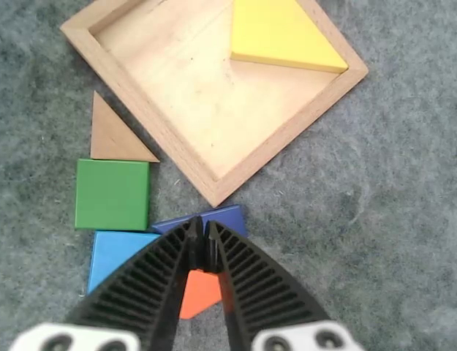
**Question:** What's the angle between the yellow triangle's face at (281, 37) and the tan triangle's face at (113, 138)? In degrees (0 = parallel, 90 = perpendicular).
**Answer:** 2°

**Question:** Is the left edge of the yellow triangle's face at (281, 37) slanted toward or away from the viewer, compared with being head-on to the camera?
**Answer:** toward the viewer

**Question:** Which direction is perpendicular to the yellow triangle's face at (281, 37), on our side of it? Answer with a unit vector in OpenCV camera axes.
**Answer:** (0.16, -0.05, -0.99)

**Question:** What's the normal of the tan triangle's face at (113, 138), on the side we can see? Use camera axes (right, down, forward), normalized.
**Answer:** (0.18, -0.02, -0.98)

